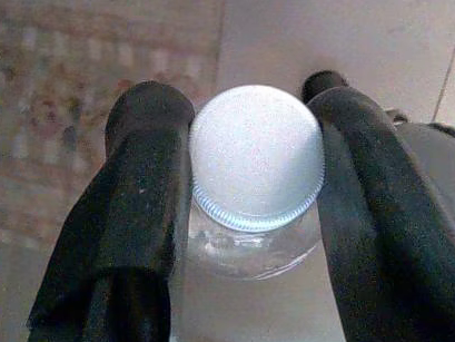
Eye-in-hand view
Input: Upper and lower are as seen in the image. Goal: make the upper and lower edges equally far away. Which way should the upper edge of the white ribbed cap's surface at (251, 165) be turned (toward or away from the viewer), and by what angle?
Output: turn it 1° toward the viewer
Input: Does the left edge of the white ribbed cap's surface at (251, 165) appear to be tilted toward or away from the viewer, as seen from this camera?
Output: toward
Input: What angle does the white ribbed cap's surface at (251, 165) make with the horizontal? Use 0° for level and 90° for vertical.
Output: 23°
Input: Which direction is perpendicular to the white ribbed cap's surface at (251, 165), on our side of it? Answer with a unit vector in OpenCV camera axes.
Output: [0.09, 0.00, -1.00]
